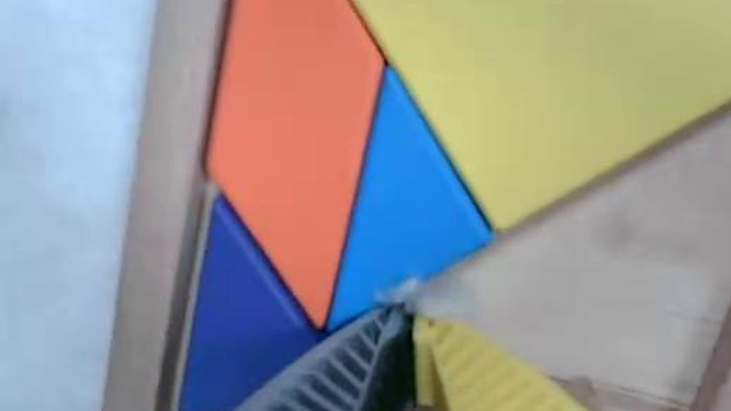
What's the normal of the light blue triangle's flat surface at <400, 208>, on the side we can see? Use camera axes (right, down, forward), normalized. (-0.17, 0.24, -0.96)
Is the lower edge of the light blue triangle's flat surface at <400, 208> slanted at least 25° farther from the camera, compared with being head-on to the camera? no
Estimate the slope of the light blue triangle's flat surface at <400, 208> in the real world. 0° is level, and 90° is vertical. 3°
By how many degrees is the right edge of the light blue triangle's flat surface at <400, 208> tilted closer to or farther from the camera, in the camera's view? closer to the camera by 7°
